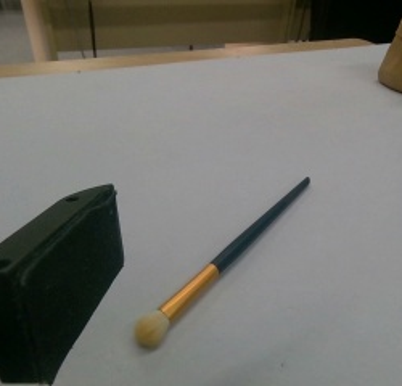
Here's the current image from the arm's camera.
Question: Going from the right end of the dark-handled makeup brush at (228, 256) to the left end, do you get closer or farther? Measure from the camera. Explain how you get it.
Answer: Ends: left (138, 342); right (309, 178)
Axis, right to left (right, down, forward): [-0.64, 0.44, -0.62]
Result: Closer

